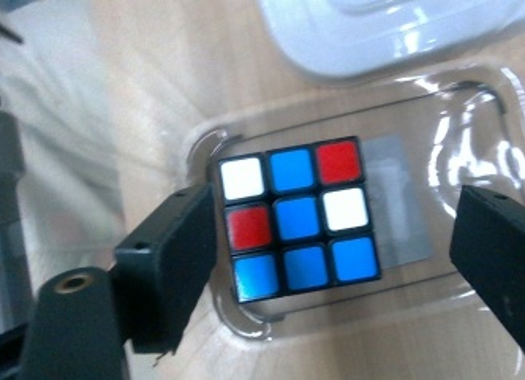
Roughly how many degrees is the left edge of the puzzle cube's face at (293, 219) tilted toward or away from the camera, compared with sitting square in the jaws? 3 degrees away
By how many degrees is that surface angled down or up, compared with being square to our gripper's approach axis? 24 degrees up
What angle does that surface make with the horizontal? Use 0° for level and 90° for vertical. 2 degrees
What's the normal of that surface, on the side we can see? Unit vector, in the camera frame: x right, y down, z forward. x=-0.16, y=-0.10, z=-0.98
